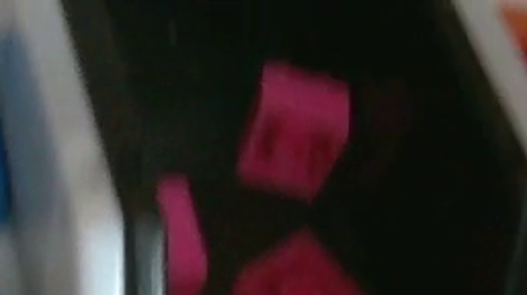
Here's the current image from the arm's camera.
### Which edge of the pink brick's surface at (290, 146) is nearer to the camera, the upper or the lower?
The upper edge

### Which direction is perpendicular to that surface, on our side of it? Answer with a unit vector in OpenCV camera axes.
[0.02, 0.58, -0.82]

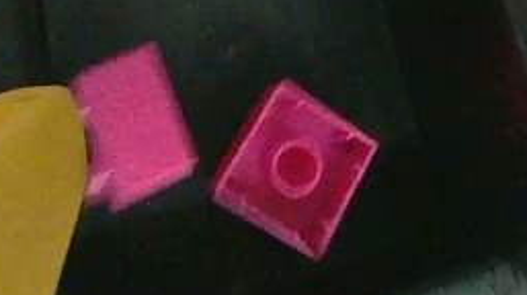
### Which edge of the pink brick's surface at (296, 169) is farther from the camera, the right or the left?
The right edge

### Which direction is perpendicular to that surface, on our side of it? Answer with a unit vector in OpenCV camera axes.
[0.15, 0.10, -0.98]

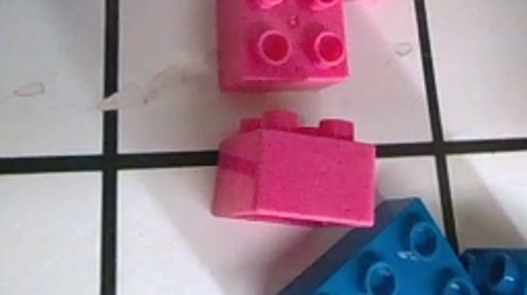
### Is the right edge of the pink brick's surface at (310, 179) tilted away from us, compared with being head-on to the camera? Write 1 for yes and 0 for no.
1

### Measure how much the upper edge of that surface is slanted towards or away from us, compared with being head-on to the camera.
Away from us by 3°

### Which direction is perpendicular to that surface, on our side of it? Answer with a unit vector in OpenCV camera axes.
[0.30, -0.08, -0.95]

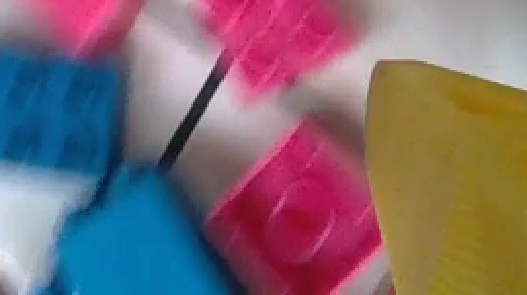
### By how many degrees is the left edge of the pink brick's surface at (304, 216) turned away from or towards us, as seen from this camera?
Away from us by 4°

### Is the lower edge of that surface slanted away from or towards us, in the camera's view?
Away from us

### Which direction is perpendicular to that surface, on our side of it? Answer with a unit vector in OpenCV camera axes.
[-0.11, 0.08, -0.99]

